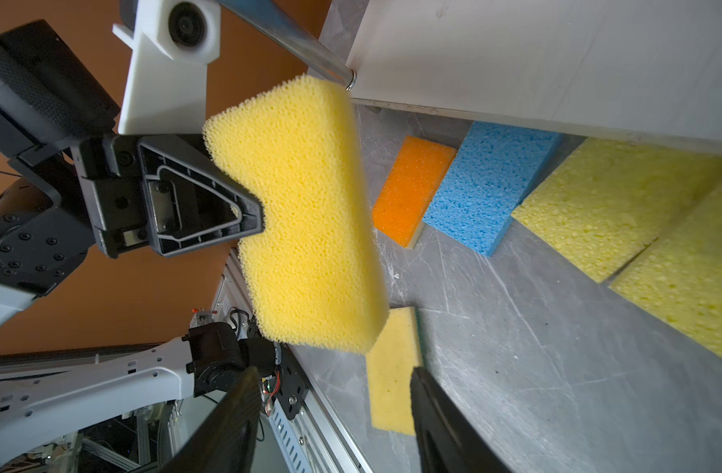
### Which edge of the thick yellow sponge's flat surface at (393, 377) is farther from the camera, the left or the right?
the left edge

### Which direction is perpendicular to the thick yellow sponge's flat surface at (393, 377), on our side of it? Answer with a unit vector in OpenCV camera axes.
x=-0.63, y=-0.17, z=-0.75

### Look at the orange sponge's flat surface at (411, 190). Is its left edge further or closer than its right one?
further

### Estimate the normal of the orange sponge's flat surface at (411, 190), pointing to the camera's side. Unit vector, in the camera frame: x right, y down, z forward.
x=-0.64, y=-0.15, z=-0.76

